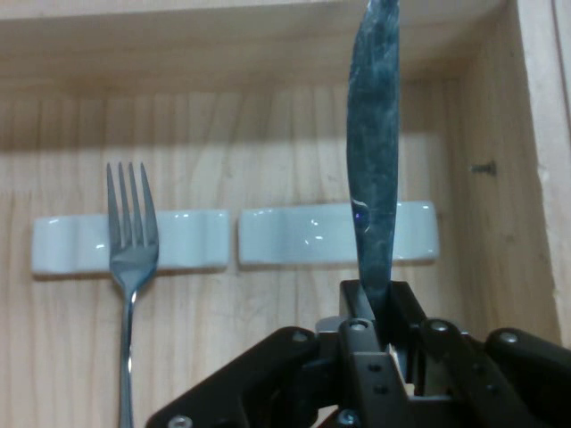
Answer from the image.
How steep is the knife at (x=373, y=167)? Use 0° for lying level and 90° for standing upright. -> 25°.
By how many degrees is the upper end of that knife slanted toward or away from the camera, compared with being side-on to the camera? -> Toward by 9°.
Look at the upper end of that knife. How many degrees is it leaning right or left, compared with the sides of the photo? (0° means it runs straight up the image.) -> 0°.
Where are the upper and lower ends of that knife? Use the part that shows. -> (x=373, y=0) and (x=375, y=324)
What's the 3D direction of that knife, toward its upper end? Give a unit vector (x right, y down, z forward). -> (-0.04, -0.97, -0.22)
